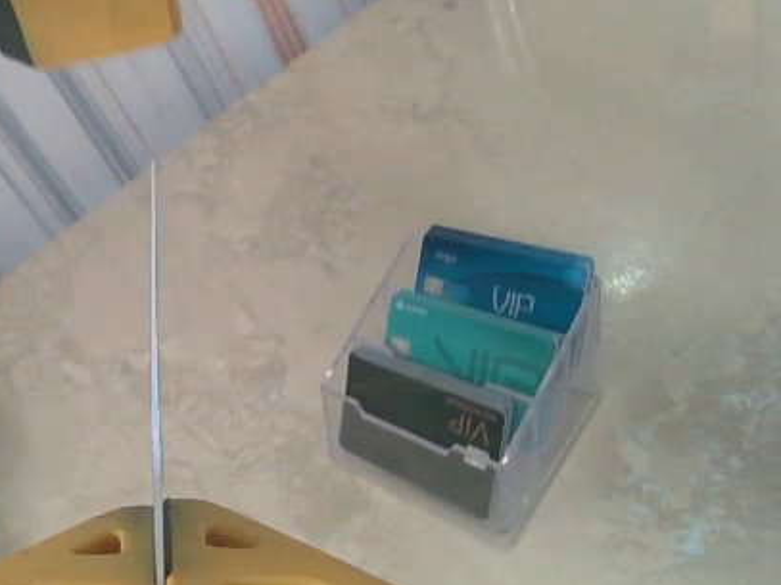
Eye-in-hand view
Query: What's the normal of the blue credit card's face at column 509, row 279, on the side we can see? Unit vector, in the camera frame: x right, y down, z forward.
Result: x=-0.57, y=0.01, z=-0.82
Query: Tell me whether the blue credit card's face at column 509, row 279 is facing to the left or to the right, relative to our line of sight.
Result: Left
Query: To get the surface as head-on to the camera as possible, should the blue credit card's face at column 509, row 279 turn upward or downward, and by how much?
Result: 0°
